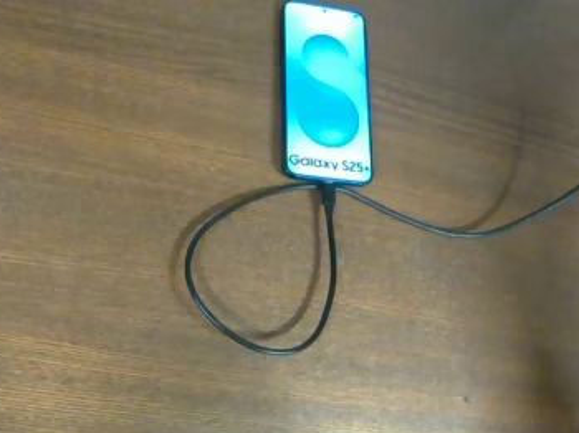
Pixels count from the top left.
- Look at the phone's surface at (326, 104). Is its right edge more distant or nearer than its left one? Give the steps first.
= Normal (right, down, forward): x=0.40, y=-0.31, z=-0.86
Result: more distant
